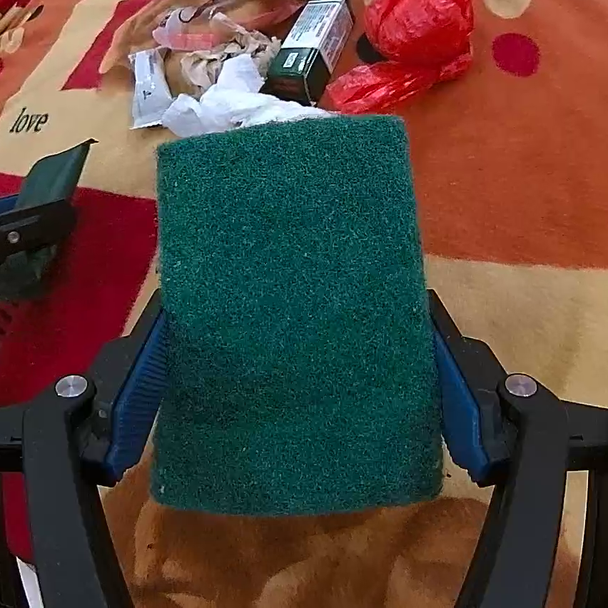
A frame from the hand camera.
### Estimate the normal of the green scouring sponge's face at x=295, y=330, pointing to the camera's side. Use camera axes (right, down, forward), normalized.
(-0.10, -0.04, -0.99)

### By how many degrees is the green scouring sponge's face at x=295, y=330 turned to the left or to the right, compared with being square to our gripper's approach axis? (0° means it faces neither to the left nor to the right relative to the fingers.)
10 degrees left.

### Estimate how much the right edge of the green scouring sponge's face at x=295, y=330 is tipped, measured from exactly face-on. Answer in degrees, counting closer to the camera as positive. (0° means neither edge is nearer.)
7

